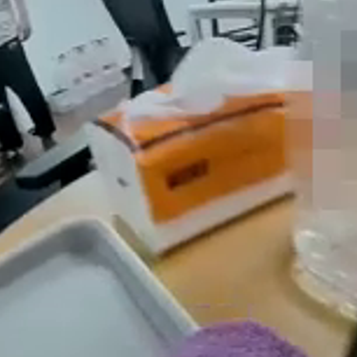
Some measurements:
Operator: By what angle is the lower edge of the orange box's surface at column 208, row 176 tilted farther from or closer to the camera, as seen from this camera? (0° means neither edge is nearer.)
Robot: 17 deg farther from the camera.
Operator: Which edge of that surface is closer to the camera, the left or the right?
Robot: The left edge.
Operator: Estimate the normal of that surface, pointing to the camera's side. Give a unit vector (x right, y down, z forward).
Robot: x=0.38, y=0.27, z=-0.89
